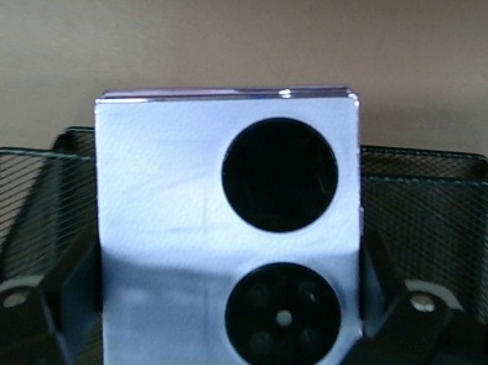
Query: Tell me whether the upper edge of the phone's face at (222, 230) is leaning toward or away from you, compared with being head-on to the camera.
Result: toward
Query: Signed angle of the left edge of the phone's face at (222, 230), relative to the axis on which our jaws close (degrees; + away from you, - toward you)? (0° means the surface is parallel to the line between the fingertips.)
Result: 4
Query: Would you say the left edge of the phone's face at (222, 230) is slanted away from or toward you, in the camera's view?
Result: away
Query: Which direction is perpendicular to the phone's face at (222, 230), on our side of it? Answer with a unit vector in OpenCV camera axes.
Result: [-0.10, 0.26, -0.96]
